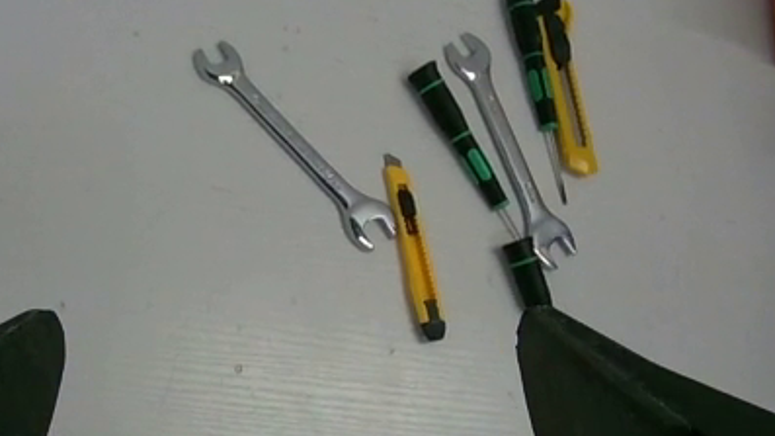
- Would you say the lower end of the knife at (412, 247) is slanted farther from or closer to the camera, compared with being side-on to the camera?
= closer
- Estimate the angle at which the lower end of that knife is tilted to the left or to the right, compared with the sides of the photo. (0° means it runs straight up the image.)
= right by 13°
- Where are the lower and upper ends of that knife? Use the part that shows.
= (433, 341) and (391, 154)
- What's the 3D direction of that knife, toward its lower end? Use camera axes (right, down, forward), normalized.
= (0.21, 0.95, -0.25)
